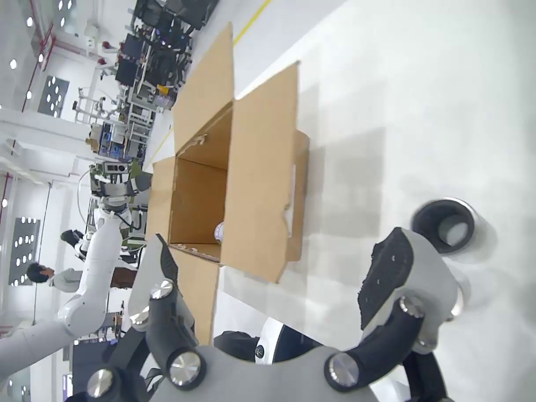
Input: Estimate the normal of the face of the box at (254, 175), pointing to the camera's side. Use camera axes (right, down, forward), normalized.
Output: x=-0.76, y=-0.13, z=-0.63
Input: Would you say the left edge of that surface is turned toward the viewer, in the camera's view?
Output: No
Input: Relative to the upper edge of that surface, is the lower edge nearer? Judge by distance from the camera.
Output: Yes
